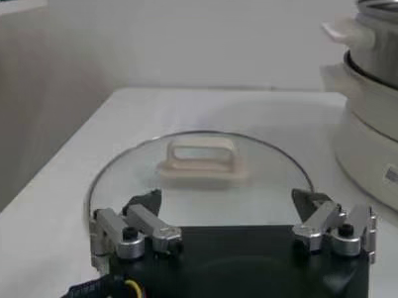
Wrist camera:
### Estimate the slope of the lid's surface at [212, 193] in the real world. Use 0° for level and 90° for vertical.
1 degree

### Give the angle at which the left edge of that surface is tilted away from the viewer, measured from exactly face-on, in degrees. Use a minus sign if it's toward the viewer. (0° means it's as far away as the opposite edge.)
1

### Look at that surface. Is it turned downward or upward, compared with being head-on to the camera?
Up

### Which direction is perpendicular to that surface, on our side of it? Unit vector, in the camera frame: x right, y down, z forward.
(-0.03, -0.84, -0.54)

